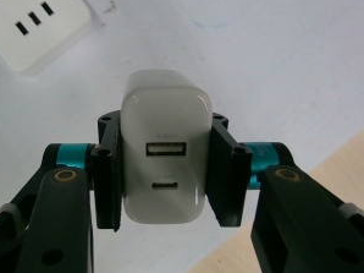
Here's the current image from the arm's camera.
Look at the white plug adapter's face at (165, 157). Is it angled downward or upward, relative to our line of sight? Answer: down
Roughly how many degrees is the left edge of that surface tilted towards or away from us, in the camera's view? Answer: 8 deg towards
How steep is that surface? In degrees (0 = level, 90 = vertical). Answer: 12 deg
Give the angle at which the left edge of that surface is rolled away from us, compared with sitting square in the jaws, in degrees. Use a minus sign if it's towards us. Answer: 0
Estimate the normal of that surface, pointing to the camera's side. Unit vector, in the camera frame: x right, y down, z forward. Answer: [0.18, 0.29, -0.94]
